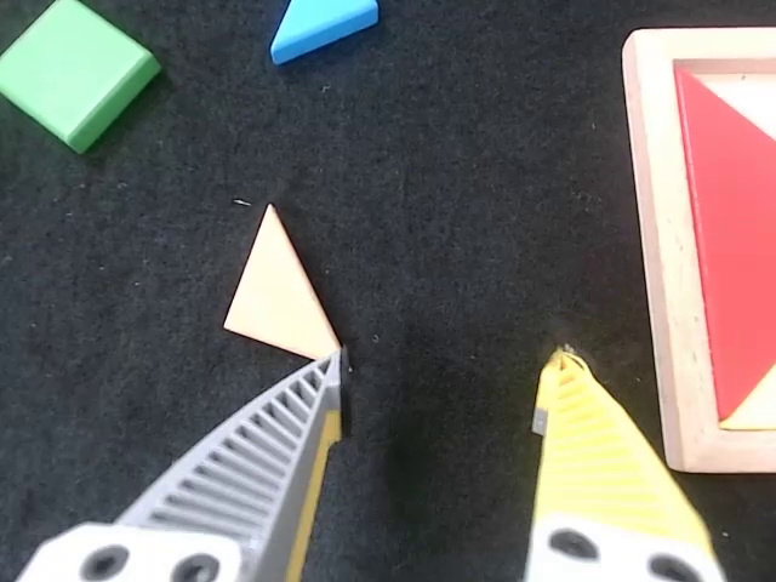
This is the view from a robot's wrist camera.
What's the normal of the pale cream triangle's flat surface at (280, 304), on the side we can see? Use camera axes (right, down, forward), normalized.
x=0.00, y=-0.17, z=-0.99
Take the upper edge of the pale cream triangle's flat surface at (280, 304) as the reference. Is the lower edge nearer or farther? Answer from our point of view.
nearer
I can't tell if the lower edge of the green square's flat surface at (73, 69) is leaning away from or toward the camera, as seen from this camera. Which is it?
toward
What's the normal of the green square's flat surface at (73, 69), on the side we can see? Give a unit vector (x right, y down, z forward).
x=0.01, y=-0.18, z=-0.98
